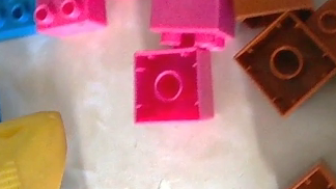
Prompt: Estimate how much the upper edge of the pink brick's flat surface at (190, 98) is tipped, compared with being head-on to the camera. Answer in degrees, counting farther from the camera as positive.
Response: 2

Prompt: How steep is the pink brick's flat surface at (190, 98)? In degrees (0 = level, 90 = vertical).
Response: 6 deg

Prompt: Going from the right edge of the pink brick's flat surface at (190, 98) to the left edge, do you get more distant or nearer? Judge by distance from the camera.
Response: more distant

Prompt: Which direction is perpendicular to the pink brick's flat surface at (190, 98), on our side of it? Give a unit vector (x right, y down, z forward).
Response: (-0.46, -0.04, -0.89)

